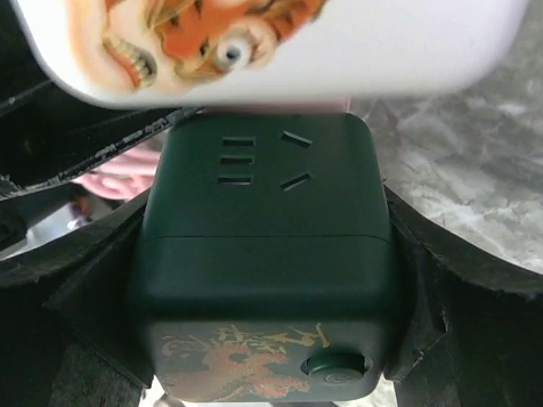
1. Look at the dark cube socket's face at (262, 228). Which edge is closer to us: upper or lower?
Lower.
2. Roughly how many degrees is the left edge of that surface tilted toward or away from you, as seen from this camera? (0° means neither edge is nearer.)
Away by 1°.
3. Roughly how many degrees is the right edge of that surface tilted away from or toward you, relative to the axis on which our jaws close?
Away by 3°.
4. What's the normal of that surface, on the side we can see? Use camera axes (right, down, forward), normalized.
x=0.01, y=-0.53, z=-0.85
